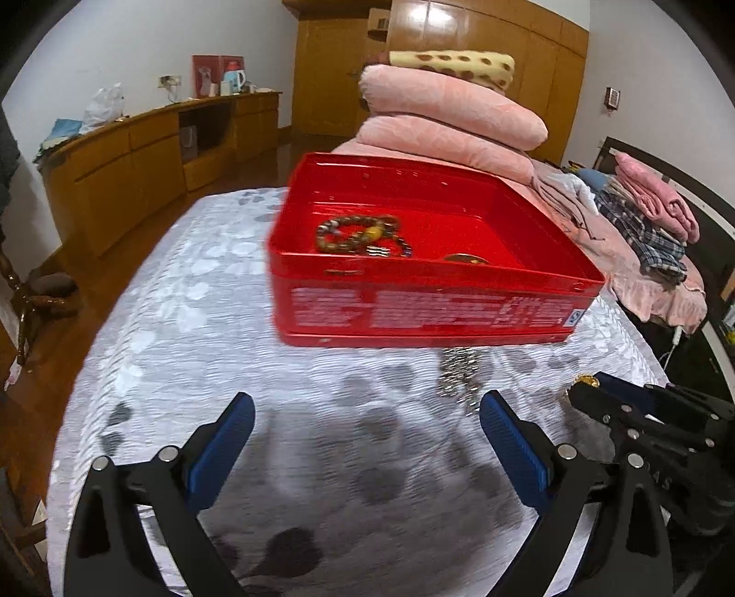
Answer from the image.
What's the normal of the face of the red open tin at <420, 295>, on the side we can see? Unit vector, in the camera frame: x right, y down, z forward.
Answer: x=0.08, y=0.66, z=-0.75
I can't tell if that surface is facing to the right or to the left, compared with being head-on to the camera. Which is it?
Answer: right
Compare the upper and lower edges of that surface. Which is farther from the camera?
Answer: lower
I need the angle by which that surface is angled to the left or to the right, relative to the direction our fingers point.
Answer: 5 deg right
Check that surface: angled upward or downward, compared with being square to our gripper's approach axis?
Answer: down
